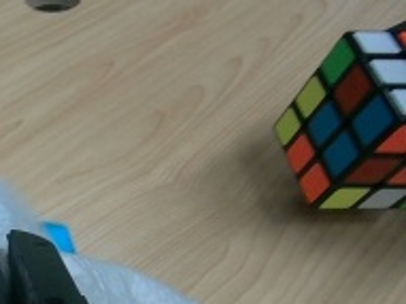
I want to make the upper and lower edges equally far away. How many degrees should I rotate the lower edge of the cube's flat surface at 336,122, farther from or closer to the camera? turn it farther from the camera by 4 degrees
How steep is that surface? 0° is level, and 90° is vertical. 85 degrees
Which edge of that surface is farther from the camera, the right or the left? the left edge
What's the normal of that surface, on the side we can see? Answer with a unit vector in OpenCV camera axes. [-0.87, -0.02, -0.50]
